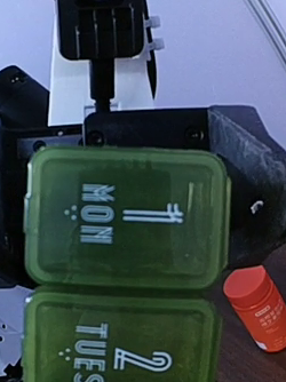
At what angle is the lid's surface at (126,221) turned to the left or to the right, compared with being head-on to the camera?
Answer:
0 degrees
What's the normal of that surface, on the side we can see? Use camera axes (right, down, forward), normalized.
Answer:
x=0.05, y=0.00, z=-1.00
